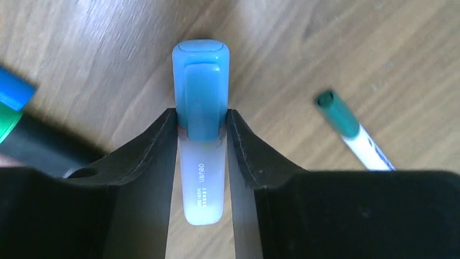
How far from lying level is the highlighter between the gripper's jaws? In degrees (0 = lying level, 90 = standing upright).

0°.

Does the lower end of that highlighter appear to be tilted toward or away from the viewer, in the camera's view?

Away.

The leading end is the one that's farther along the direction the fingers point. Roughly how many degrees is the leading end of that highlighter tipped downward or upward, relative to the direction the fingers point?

73° up.

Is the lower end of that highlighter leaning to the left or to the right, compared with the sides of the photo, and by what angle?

1° right.

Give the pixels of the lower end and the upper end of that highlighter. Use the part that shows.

(203, 225) and (201, 39)

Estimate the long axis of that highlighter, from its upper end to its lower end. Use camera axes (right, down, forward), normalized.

x=-0.04, y=0.73, z=0.68

